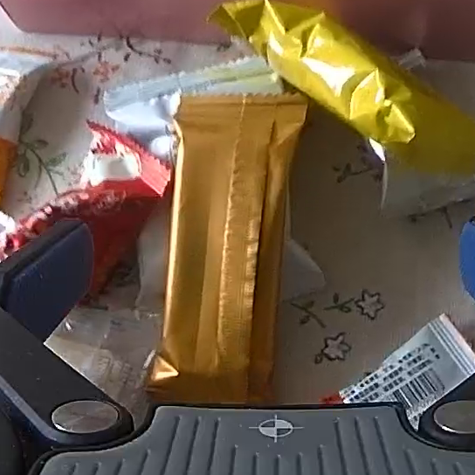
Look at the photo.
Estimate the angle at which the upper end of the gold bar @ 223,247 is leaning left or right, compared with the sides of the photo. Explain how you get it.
Ends: upper 239,86; lower 209,408
Result: Right by 5°.

